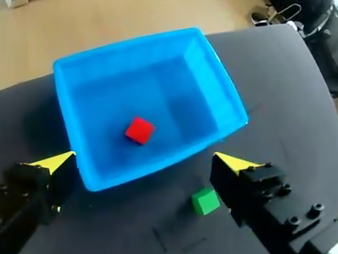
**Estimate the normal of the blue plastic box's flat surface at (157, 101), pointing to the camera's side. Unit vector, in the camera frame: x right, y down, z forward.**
[0.28, -0.19, -0.94]

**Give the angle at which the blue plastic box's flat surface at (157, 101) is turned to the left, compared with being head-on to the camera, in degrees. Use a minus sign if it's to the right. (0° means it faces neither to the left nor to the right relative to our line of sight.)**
-13

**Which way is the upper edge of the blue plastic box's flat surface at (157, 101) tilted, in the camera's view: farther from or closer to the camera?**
Farther

